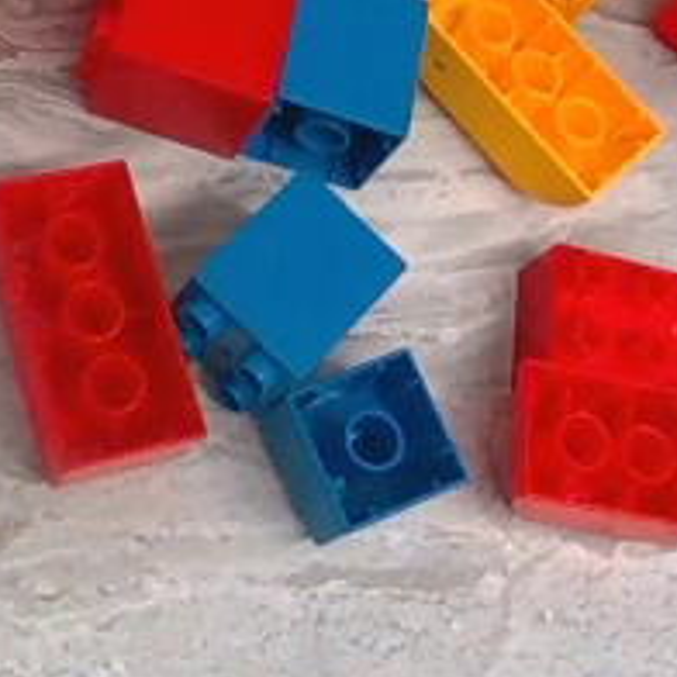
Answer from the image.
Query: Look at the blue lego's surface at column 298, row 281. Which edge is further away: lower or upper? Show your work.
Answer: Normal (right, down, forward): x=0.34, y=-0.29, z=-0.90
Result: The upper edge.
